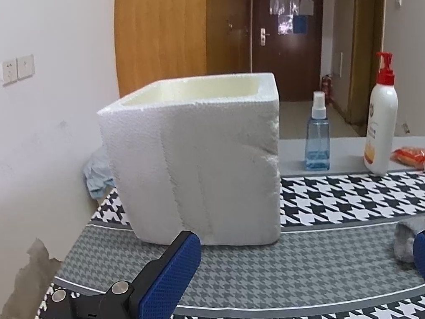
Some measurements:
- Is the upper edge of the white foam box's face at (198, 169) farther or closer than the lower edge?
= Closer.
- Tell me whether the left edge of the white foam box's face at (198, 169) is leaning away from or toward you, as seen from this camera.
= Away.
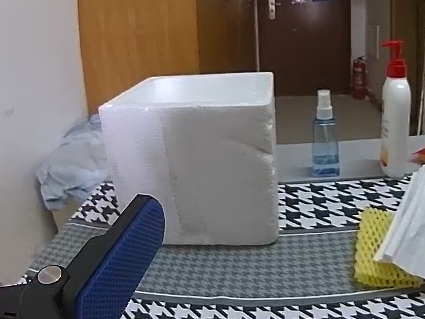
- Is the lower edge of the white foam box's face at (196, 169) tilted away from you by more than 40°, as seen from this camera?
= No.
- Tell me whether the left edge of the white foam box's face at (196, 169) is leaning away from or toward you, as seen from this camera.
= Away.
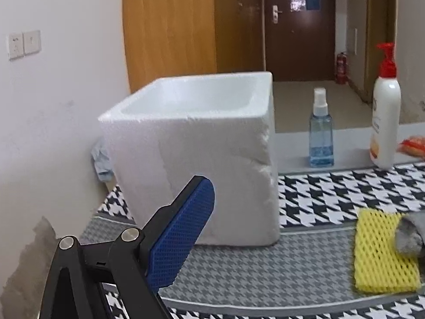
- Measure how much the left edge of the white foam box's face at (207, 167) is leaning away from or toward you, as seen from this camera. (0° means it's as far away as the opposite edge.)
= 15° away.
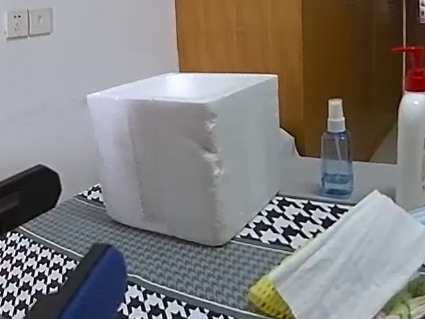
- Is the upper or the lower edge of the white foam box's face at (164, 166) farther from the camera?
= Lower.
